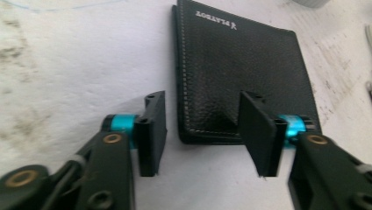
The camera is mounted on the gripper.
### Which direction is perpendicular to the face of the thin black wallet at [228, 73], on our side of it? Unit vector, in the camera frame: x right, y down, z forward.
x=0.38, y=-0.30, z=-0.88

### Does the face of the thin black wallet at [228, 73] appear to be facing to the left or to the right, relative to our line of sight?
Right.

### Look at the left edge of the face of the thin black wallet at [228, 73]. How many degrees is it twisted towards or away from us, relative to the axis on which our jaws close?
Towards by 22 deg.

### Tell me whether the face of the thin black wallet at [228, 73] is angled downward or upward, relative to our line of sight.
Up.

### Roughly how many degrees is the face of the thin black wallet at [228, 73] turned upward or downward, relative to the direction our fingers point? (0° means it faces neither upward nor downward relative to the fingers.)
Up by 36 deg.

